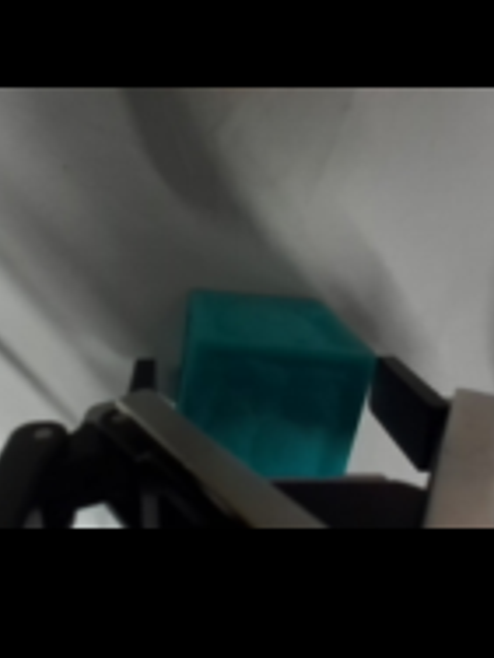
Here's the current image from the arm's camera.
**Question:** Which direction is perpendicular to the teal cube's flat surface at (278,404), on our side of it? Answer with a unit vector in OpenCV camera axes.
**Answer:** x=0.16, y=0.34, z=-0.93

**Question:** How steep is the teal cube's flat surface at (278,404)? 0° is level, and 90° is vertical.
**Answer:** 1 degree

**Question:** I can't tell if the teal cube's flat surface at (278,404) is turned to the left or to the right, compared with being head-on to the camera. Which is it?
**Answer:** right

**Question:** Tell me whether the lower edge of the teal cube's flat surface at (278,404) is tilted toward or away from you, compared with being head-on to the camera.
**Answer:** away

